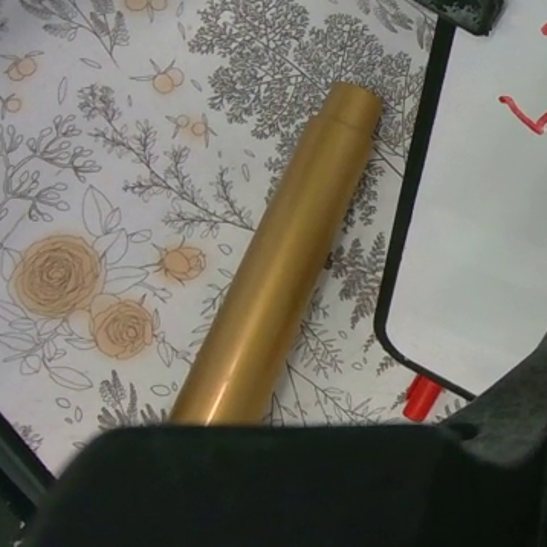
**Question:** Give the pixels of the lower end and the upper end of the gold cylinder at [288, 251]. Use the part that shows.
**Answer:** [213, 432] and [358, 86]

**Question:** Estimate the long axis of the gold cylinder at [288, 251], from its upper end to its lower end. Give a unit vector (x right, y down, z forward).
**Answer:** (-0.34, 0.94, -0.01)

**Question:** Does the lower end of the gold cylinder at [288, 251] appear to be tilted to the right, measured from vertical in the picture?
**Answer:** No.

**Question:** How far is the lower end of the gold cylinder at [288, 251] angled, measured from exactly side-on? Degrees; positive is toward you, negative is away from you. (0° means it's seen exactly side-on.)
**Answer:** 3

